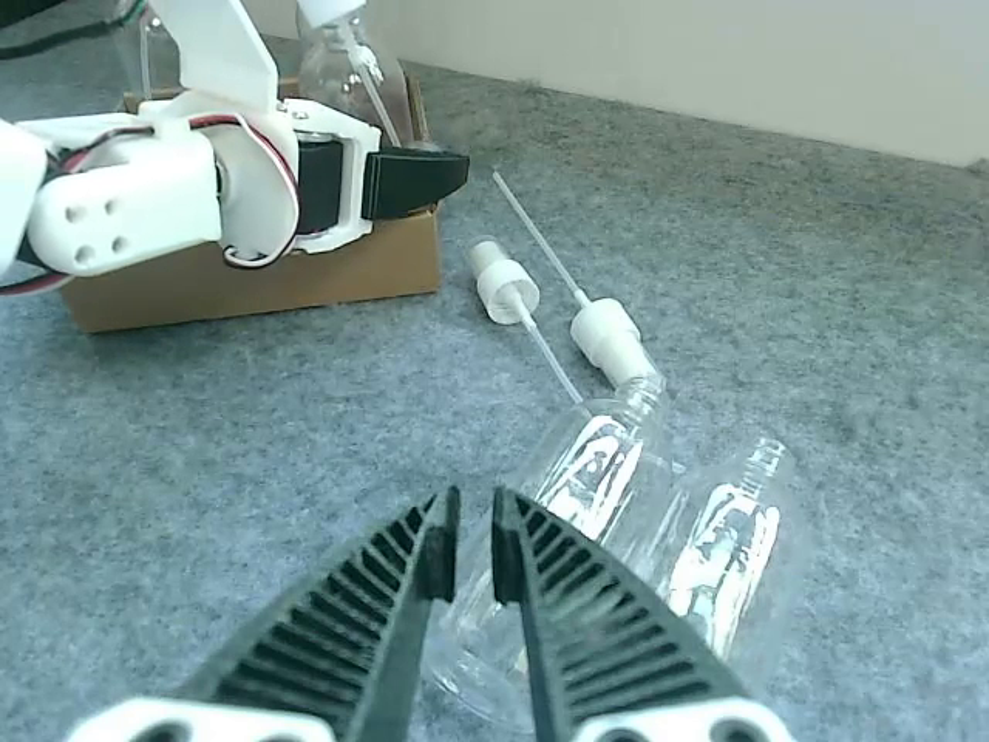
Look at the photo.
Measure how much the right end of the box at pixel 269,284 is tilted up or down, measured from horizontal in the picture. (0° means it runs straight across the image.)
7 degrees up.
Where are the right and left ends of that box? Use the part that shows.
443,262 and 66,310
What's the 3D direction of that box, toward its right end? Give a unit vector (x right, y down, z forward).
[0.99, -0.15, 0.09]
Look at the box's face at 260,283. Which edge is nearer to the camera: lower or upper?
Upper.
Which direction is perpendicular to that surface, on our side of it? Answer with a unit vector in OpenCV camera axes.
[0.16, 0.72, -0.68]
